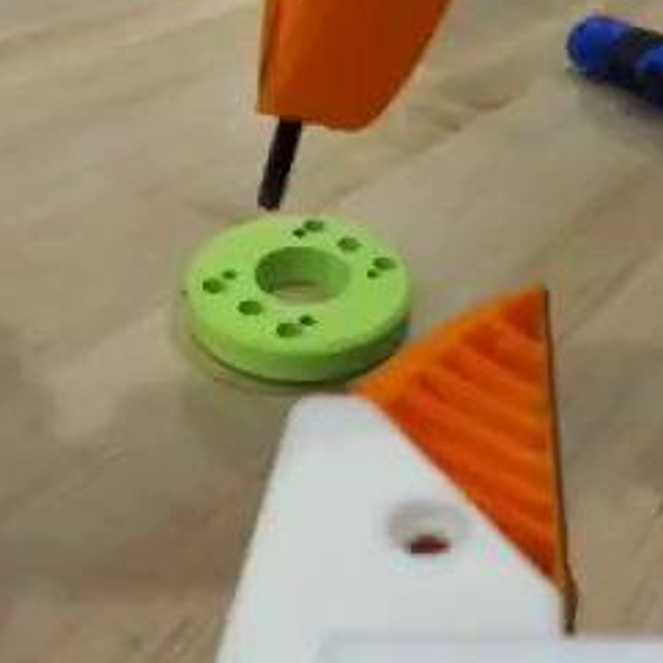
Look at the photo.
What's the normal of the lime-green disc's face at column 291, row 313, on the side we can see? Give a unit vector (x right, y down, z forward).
x=0.03, y=-0.74, z=-0.67

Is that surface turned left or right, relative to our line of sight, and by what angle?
Right by 1°.

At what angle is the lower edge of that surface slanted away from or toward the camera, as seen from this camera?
Toward by 49°.

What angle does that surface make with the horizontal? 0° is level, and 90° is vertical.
1°.

